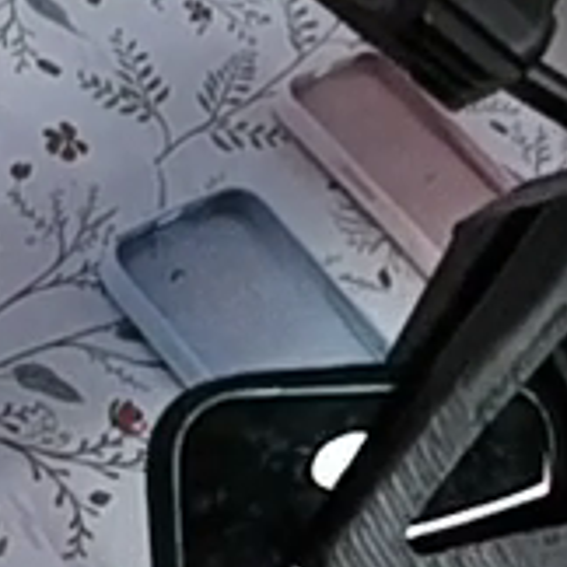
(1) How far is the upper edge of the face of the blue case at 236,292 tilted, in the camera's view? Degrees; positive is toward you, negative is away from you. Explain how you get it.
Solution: Normal (right, down, forward): [0.43, -0.56, -0.71]
Result: -37
